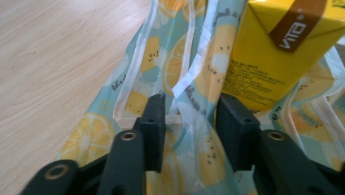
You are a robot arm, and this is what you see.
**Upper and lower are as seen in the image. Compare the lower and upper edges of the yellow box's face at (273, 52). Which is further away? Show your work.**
Normal (right, down, forward): x=-0.41, y=0.79, z=-0.45
Result: Lower.

